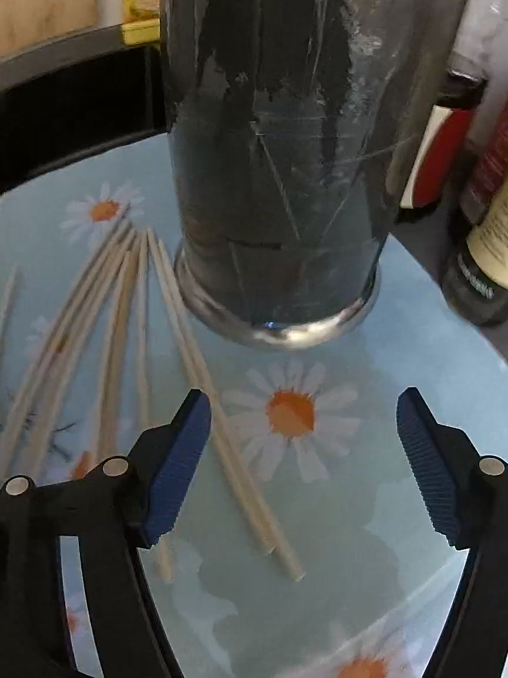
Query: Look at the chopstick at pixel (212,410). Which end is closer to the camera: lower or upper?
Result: The lower end
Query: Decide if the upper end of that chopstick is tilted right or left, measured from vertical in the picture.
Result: Left
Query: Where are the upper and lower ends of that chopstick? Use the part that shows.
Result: (152,227) and (293,582)
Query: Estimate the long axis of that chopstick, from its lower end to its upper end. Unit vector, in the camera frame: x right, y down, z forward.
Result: x=-0.38, y=-0.81, z=0.45
